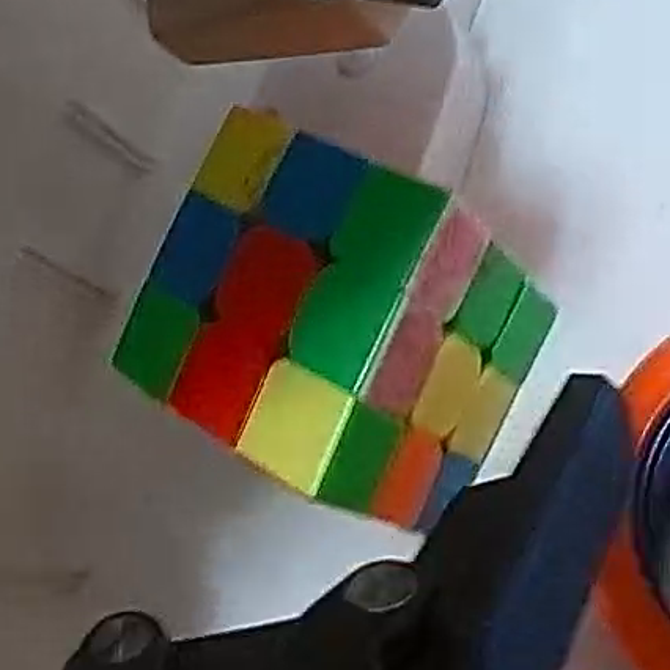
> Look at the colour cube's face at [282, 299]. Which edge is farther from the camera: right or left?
Left.
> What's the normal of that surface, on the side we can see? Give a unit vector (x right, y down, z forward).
(-0.50, -0.26, -0.82)
